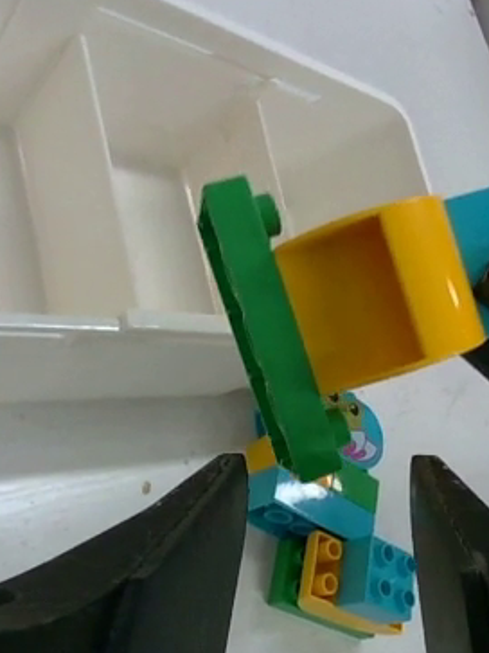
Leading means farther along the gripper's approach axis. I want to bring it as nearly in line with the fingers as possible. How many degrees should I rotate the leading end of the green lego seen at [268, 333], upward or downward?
turn it down by 41°
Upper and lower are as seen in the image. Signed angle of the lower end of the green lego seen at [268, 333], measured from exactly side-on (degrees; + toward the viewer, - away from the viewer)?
5
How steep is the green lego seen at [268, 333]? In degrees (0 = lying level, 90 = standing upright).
6°
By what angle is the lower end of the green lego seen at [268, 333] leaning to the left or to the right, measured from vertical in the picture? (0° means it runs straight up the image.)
right by 18°
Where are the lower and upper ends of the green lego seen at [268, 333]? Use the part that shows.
[316, 478] and [218, 181]
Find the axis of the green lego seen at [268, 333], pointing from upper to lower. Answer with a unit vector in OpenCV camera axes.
(0.30, 0.95, -0.11)
